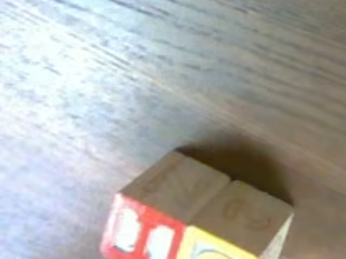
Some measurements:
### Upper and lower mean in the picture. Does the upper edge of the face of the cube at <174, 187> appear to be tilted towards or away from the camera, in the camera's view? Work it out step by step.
Normal (right, down, forward): [0.12, -0.76, -0.64]
Result: Away from the camera.

